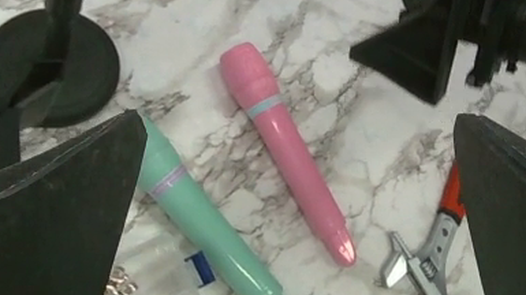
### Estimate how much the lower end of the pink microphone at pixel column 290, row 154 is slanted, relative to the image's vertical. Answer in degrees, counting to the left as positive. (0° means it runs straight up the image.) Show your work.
Ends: lower column 350, row 264; upper column 232, row 48
Result: -29

